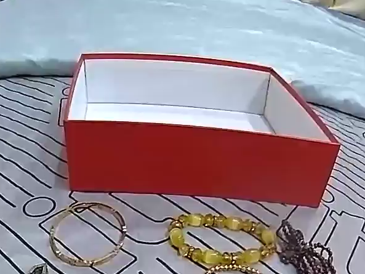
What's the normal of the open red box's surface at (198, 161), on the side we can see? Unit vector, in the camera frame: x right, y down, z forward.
(0.11, 0.50, -0.86)

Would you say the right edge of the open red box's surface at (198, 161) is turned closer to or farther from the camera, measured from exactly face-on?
farther from the camera

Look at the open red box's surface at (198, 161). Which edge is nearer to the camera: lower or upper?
the upper edge

